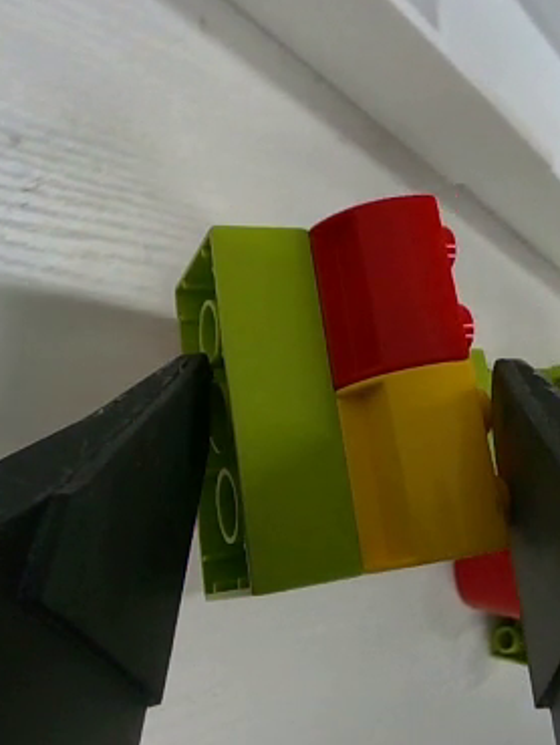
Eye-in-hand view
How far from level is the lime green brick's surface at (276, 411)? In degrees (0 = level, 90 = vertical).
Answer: 36°.
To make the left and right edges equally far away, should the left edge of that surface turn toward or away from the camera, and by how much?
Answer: Turn it 11° away from the camera.
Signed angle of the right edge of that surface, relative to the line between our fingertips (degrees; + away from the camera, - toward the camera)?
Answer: 19
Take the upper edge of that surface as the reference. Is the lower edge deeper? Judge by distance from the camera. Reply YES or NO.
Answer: NO
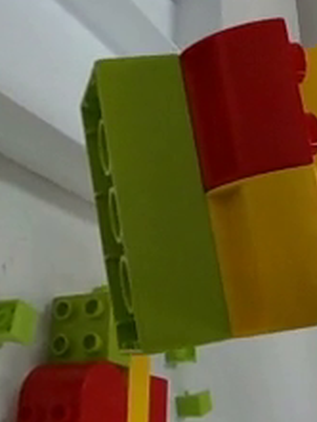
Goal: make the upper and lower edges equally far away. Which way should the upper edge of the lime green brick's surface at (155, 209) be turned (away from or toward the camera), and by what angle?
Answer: Turn it 7° toward the camera.
